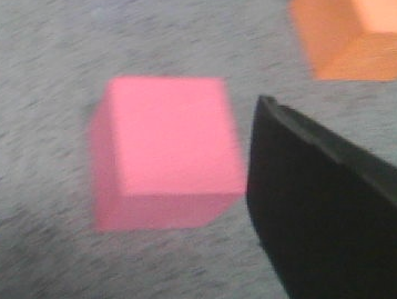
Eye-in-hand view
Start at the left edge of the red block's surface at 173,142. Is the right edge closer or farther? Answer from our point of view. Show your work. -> Normal (right, down, forward): [0.33, -0.37, -0.87]
Result: Farther
